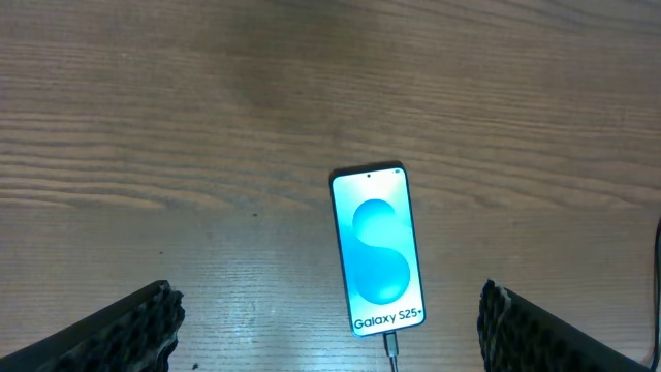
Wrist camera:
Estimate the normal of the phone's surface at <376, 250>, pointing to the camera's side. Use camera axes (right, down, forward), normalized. x=0.11, y=0.01, z=-0.99
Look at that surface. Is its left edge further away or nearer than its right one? Nearer
